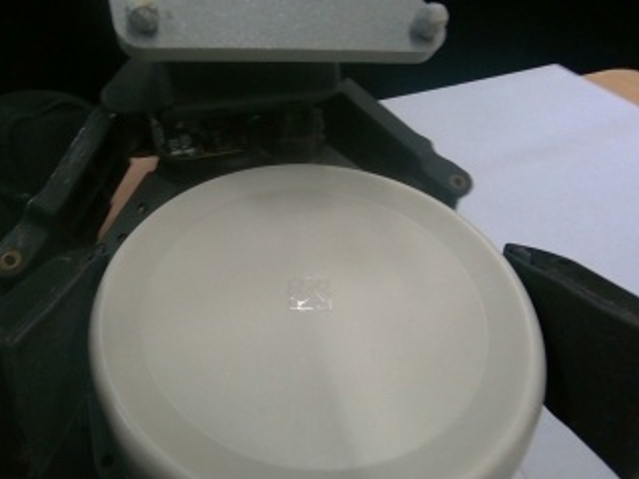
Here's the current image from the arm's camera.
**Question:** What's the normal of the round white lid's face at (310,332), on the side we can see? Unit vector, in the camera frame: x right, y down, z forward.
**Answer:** (0.09, -0.65, -0.75)

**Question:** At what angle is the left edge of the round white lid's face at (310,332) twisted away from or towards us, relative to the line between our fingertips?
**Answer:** away by 1 deg

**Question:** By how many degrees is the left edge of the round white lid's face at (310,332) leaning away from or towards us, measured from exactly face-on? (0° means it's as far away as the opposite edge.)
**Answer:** towards by 6 deg

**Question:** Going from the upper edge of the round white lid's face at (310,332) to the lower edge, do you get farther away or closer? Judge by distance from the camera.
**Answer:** closer

